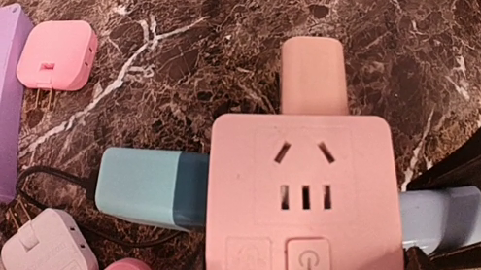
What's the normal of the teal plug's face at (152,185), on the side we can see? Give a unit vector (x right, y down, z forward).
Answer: x=-0.12, y=-0.33, z=-0.94
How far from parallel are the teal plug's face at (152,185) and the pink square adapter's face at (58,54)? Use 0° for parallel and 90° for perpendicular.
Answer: 7°
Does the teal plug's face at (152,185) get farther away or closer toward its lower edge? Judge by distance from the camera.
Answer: closer
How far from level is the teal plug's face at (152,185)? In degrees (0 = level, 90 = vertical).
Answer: 6°
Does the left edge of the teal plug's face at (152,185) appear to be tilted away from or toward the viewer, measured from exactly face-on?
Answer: away from the viewer
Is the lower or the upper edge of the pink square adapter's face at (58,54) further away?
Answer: the upper edge
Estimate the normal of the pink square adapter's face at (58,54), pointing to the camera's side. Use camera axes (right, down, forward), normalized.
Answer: x=-0.01, y=-0.26, z=-0.96
